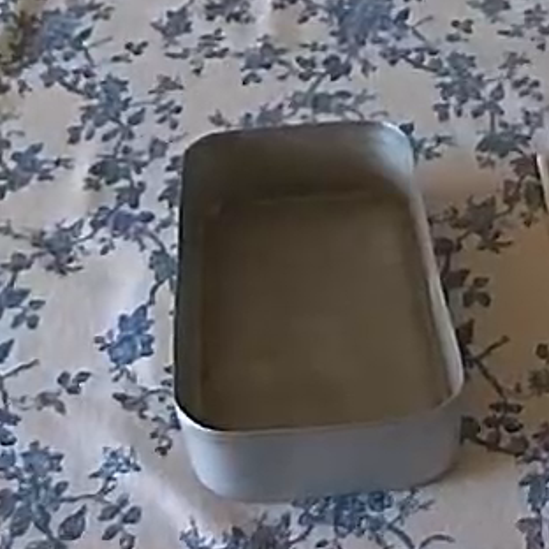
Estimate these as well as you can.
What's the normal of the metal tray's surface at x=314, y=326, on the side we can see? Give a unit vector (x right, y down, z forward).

x=-0.08, y=-0.69, z=-0.72

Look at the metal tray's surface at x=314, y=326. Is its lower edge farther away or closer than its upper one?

Closer

